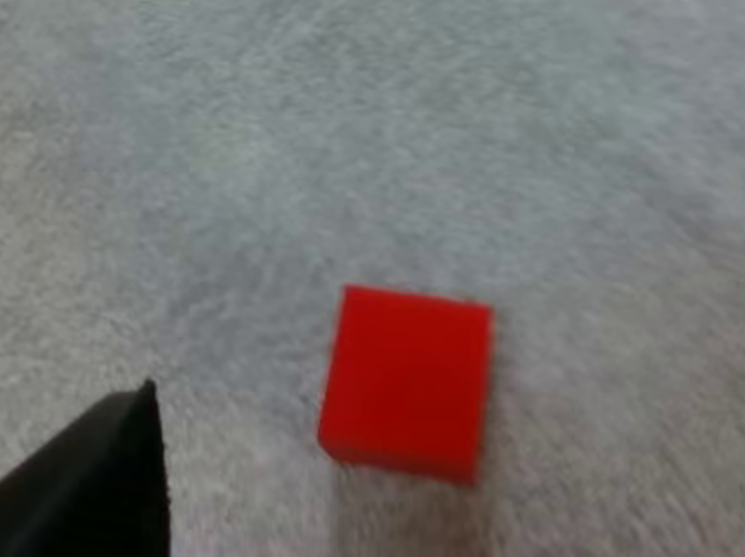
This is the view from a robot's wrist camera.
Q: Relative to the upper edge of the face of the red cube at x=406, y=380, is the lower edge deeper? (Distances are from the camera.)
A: No
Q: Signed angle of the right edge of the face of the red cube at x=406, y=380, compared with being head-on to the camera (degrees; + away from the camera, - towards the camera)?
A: -2
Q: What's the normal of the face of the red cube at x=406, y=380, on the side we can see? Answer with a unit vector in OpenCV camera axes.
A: (-0.06, -0.30, -0.95)
